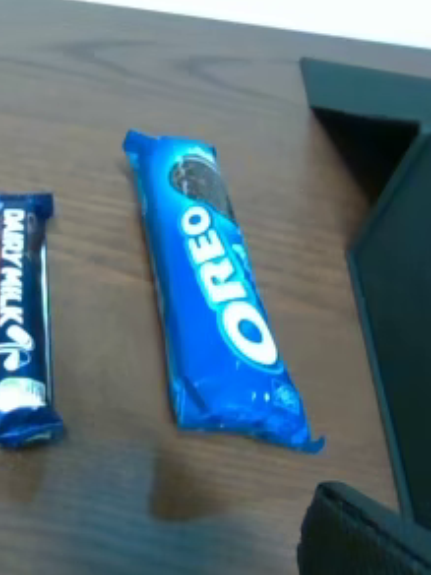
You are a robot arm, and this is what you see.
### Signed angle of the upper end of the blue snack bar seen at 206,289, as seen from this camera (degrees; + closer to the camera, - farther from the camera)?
-40

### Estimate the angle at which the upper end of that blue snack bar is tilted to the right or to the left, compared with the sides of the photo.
To the left by 14°.

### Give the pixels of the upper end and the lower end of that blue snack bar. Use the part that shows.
163,120 and 249,465

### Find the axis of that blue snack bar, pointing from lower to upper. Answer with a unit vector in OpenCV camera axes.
x=-0.19, y=-0.78, z=0.60

